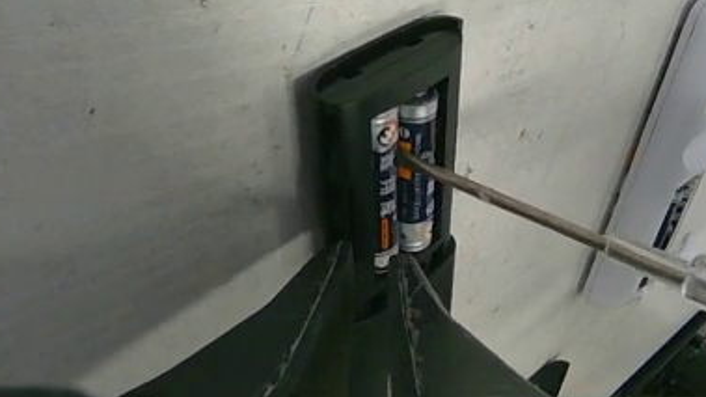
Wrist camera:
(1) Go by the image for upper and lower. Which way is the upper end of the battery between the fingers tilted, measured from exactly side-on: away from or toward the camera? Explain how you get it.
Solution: Ends: upper (382, 109); lower (389, 271)
Axis, lower to upper (right, down, forward): [-0.06, -0.76, -0.65]
Result: Toward.
